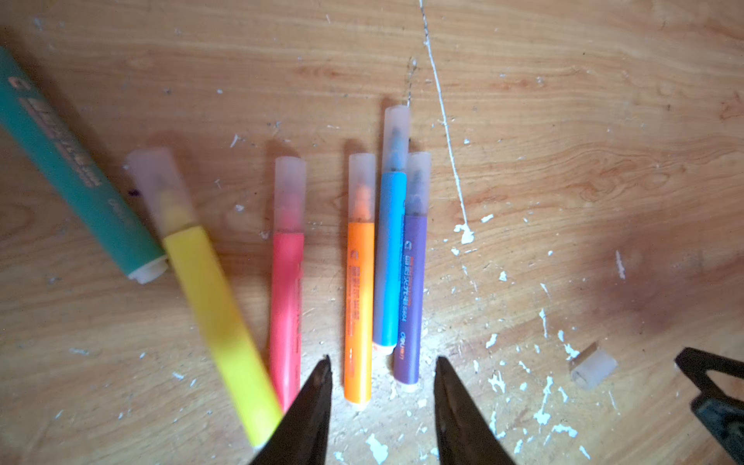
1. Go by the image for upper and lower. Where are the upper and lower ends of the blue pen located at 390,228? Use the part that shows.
397,105 and 384,353
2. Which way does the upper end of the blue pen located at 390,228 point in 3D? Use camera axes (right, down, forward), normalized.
(0.06, -1.00, -0.01)
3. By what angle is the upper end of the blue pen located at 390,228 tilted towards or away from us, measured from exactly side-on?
Away by 1 deg
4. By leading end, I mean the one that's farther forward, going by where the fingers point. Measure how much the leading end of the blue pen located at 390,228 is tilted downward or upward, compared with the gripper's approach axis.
Up by 62 deg
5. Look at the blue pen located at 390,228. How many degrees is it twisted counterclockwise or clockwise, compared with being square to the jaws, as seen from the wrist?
CW by 4 deg
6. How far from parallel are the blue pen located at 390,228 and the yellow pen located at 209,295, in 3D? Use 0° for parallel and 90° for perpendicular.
29 deg
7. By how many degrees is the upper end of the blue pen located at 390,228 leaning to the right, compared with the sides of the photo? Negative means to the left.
3
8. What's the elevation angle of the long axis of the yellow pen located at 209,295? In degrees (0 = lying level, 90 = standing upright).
11 deg
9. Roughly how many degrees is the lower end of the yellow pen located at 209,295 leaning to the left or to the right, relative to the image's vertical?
Right by 24 deg
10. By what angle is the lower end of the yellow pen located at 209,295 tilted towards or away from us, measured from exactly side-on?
Towards by 4 deg
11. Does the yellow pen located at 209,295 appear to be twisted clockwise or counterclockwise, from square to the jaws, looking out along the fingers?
CCW
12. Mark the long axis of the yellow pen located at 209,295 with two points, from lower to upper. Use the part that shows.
272,437 and 144,148
